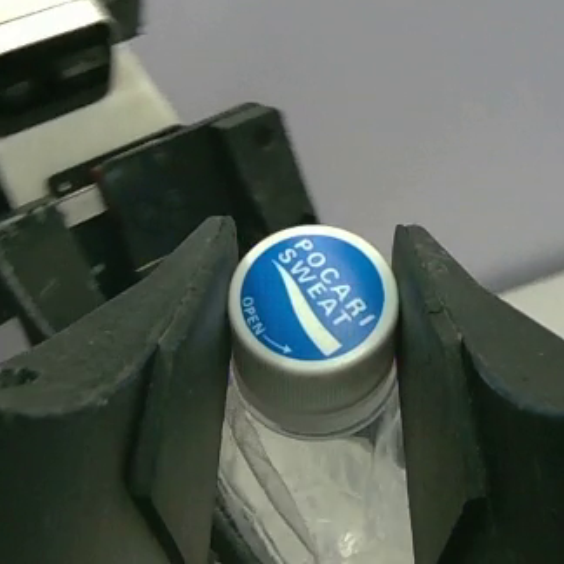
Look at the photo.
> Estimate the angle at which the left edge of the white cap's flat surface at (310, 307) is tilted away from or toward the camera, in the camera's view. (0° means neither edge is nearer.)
Away by 3°
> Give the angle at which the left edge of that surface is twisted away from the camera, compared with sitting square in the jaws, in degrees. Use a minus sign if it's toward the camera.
2
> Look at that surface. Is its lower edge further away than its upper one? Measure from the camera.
Nope
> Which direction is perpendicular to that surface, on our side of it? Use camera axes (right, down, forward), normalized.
x=-0.09, y=-0.43, z=-0.90
